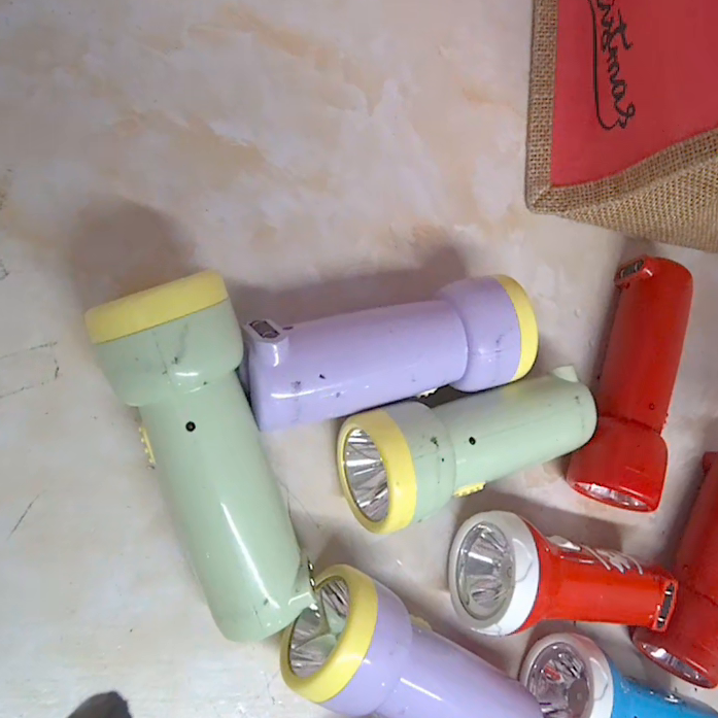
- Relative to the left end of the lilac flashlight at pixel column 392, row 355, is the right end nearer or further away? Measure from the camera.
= Further away.
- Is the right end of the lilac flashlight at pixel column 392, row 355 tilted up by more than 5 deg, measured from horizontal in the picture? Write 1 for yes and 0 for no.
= 1
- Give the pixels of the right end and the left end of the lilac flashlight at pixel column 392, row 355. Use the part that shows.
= column 535, row 318 and column 247, row 392
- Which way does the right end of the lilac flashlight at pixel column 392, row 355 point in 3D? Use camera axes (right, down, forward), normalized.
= [0.90, -0.21, 0.38]
